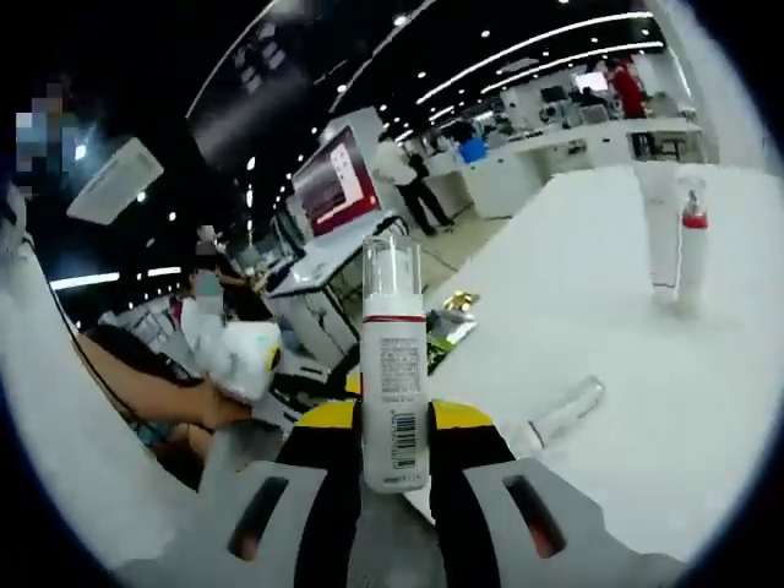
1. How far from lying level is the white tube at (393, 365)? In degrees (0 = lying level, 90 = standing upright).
44 deg
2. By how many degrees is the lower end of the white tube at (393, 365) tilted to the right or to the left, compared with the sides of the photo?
To the right by 1 deg
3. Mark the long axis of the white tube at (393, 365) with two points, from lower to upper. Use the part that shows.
(395, 492) and (392, 235)
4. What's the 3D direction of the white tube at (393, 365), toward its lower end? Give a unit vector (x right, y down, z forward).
(0.01, 0.98, -0.21)
